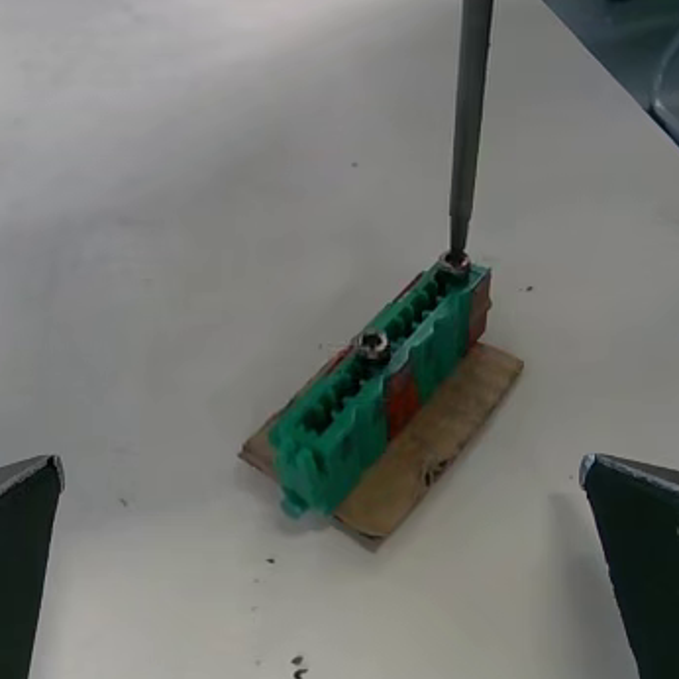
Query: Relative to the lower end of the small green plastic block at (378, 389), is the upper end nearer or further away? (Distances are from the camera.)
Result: Further away.
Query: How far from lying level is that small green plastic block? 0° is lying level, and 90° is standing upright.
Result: 1 degree.
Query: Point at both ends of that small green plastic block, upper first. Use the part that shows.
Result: (484, 267) and (278, 505)
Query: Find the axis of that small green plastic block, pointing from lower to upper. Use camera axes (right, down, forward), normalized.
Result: x=0.59, y=-0.63, z=0.50
